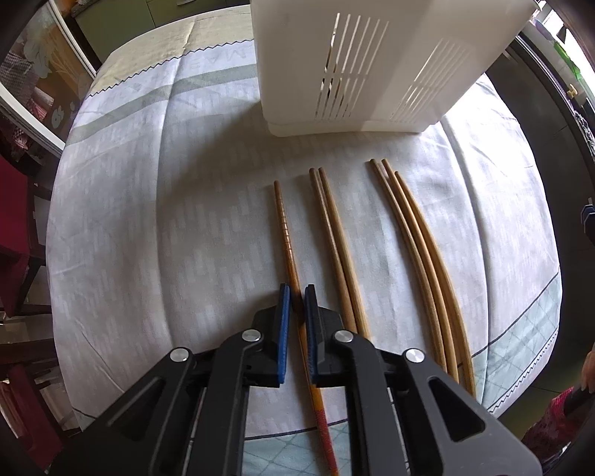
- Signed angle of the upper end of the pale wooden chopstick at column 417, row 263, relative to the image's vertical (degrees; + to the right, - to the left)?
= -18
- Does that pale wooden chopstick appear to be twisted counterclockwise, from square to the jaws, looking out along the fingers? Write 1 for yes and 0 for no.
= 1
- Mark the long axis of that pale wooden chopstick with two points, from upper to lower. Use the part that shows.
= column 373, row 158 and column 443, row 372
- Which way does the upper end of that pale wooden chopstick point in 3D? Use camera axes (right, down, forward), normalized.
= (-0.33, -0.93, 0.15)
